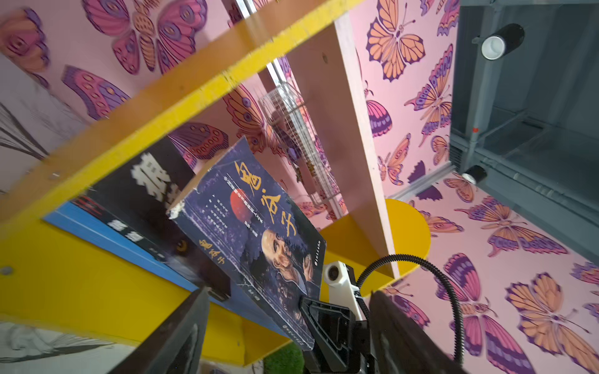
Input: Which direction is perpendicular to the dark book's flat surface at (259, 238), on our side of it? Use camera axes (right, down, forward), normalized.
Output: (0.86, -0.32, -0.41)
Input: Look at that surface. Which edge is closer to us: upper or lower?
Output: Lower.
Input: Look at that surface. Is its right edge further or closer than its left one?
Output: Further.
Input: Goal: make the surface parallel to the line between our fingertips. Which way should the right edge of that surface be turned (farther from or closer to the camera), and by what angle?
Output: Turn it 56 degrees closer to the camera.
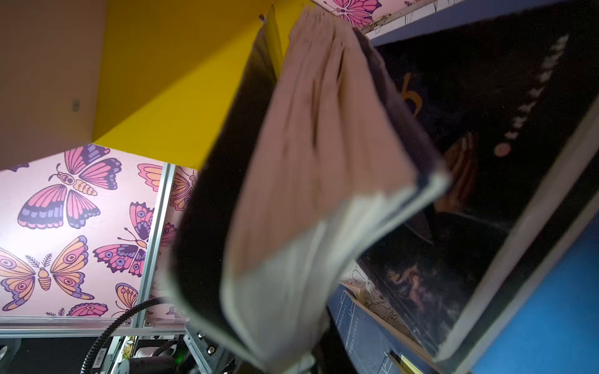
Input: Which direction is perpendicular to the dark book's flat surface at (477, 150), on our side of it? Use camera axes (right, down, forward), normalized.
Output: (-0.88, -0.11, -0.46)
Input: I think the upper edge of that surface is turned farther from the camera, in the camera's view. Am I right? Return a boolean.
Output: True
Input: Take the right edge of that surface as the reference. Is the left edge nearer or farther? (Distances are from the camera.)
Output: Farther.
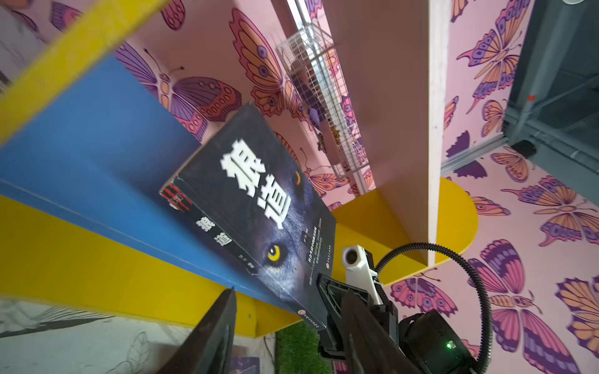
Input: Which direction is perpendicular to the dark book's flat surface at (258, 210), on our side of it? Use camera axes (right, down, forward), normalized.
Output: (0.85, -0.21, -0.49)
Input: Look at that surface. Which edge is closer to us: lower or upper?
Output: Lower.
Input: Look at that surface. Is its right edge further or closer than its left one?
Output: Further.
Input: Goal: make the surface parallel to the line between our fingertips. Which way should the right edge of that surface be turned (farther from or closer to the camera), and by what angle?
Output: Turn it 55 degrees closer to the camera.
